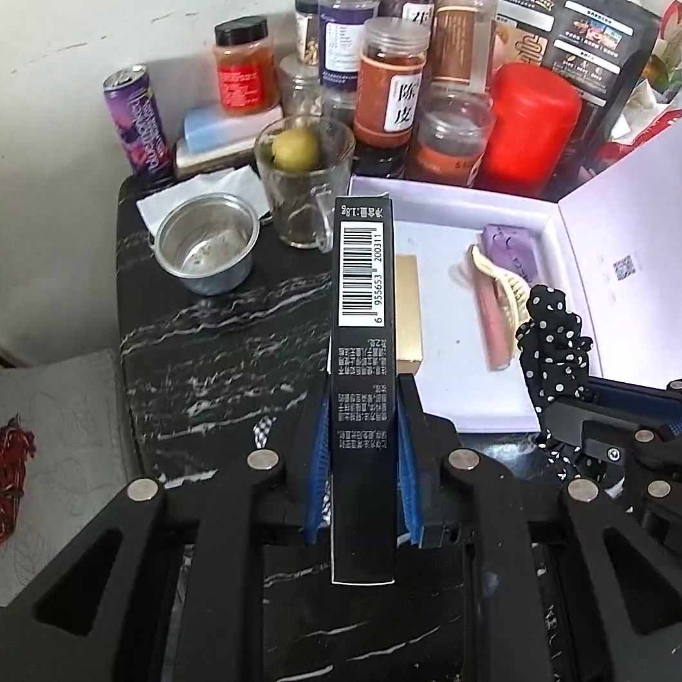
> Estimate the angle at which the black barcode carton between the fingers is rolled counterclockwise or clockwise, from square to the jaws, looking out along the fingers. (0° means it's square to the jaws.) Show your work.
Ends: upper x=363, y=197; lower x=364, y=584
Axis, lower to upper (right, down, forward): (0.01, -1.00, 0.06)
Fingers: (0.03, -0.41, 0.91)
Result: 0°
